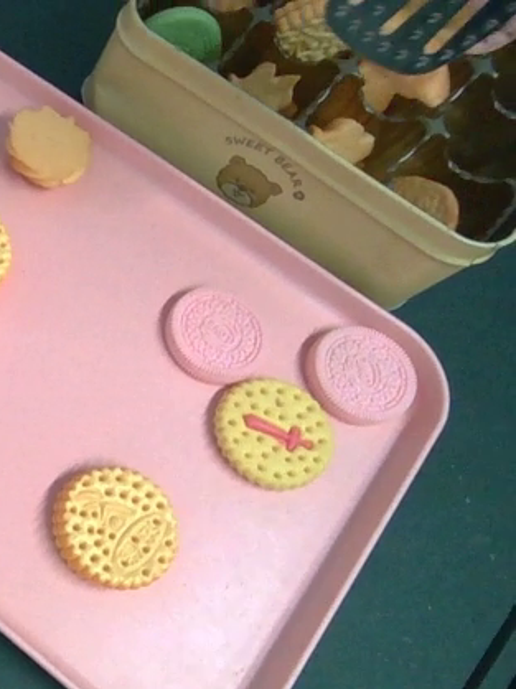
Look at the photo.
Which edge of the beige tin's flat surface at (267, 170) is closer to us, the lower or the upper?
The upper edge
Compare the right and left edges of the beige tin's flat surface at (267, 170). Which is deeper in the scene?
The left edge
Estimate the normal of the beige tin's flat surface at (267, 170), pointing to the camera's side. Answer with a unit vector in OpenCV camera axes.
x=-0.40, y=0.65, z=-0.64
